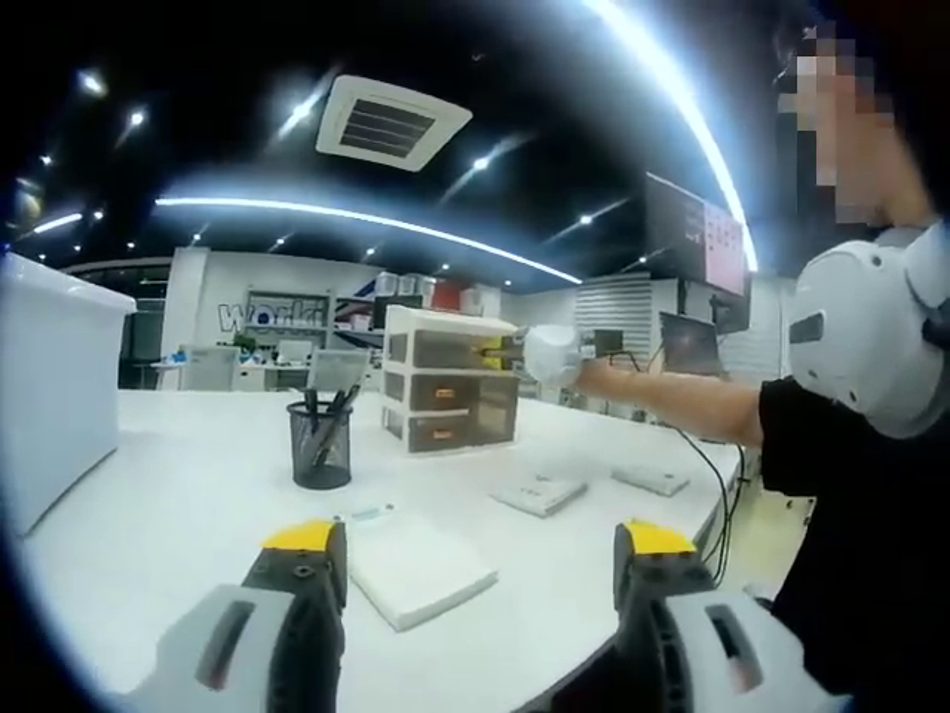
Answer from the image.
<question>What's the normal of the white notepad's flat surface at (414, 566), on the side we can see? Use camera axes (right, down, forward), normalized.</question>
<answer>(0.07, -1.00, -0.01)</answer>
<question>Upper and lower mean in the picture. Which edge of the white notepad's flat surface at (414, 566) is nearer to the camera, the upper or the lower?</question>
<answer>Lower</answer>
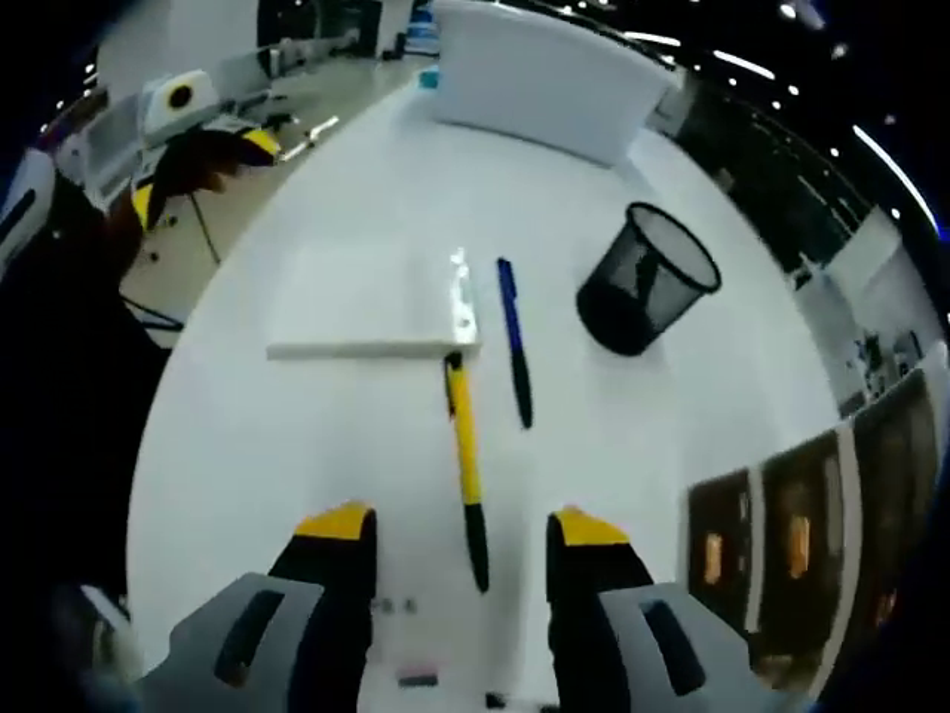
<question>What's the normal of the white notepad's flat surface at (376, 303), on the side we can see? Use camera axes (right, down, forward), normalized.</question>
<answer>(0.19, -0.50, -0.85)</answer>
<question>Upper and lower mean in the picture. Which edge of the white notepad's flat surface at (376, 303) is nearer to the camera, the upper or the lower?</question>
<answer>Lower</answer>
